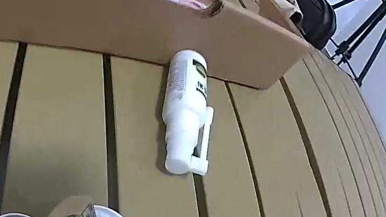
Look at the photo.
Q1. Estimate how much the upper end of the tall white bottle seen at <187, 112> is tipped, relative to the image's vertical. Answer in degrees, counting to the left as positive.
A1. 0

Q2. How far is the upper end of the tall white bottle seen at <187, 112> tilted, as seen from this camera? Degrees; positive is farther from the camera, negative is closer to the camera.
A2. 35

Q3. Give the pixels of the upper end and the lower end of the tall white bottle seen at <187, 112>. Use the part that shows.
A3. <185, 50> and <185, 174>

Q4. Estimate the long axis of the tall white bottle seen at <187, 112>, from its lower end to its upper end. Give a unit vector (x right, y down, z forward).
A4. [0.00, -0.82, 0.57]

